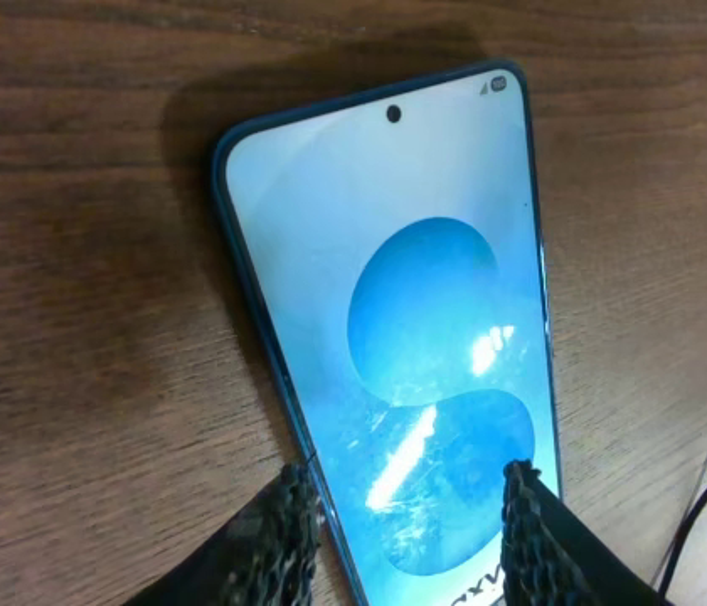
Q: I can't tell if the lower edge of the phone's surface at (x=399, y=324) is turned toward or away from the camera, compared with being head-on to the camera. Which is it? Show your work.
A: Normal (right, down, forward): [0.48, 0.26, -0.84]
Result: Away.
